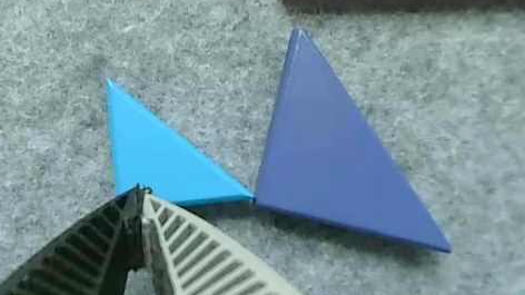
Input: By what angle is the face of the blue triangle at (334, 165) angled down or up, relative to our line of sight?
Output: 1° up.
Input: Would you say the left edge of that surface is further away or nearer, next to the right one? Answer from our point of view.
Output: Nearer.
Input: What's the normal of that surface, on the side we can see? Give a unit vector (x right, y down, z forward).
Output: [0.09, -0.04, -0.99]
